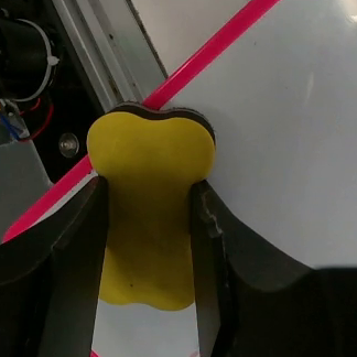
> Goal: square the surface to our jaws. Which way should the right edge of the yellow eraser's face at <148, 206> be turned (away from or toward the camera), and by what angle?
Turn it away from the camera by 4 deg.
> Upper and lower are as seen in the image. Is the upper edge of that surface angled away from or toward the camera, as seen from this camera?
Toward.
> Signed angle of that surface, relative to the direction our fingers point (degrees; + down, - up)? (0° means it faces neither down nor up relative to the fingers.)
-34
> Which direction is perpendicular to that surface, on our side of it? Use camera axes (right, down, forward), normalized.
(-0.04, 0.38, -0.93)
